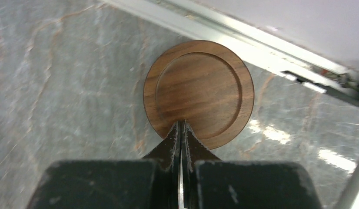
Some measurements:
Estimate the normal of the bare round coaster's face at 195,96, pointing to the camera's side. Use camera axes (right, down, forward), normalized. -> [-0.08, 0.06, -0.99]
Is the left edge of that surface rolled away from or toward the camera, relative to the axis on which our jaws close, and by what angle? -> Away from the camera by 3°
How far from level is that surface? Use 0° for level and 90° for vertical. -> 3°
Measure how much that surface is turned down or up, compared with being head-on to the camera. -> Down by 1°
